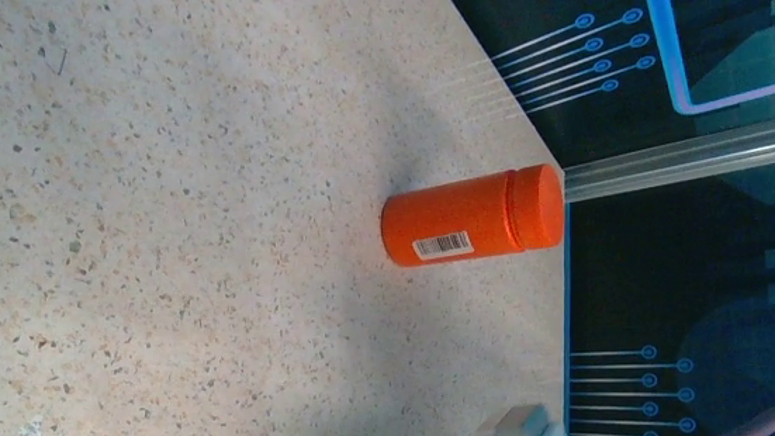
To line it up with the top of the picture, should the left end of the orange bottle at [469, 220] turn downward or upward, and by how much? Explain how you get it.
Ends: left [382, 236]; right [563, 204]
Result: turn it upward by 10 deg
